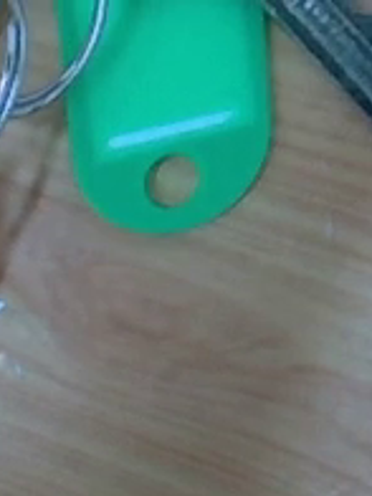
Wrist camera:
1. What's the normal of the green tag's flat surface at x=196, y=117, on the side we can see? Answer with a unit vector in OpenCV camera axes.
x=-0.01, y=0.03, z=-1.00
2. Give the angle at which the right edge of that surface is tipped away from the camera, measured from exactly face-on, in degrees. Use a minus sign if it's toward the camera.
-1
